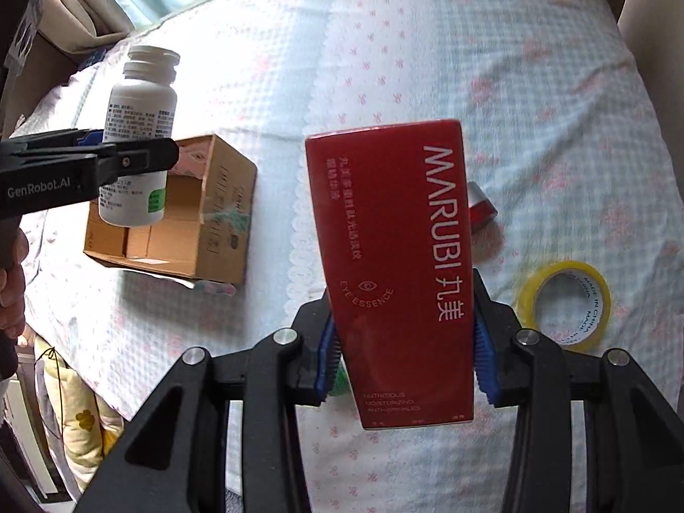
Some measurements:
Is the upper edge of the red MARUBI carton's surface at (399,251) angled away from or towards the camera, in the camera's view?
towards
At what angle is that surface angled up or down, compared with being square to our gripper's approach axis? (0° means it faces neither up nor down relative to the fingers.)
up by 6°
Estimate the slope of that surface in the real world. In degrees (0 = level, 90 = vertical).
26°
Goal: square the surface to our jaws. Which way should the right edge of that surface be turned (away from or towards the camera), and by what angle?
turn it away from the camera by 1°
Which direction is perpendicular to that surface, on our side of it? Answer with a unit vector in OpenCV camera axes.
x=-0.21, y=0.32, z=-0.92
